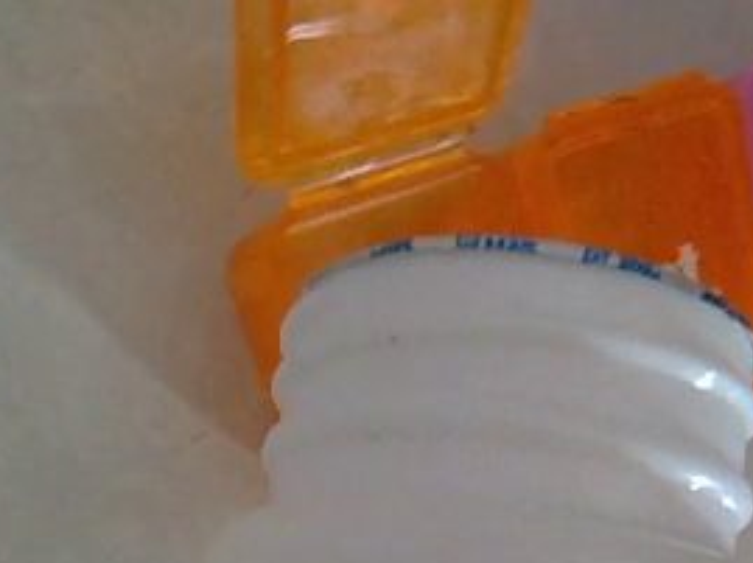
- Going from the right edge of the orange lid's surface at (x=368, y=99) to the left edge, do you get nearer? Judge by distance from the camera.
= yes
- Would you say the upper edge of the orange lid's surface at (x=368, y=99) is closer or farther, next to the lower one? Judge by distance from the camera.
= closer
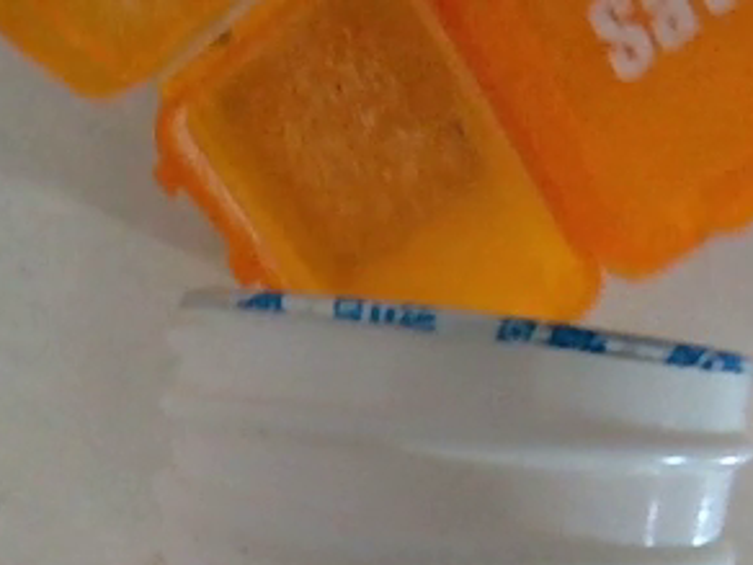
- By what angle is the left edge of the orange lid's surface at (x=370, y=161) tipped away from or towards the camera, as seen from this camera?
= 2° towards
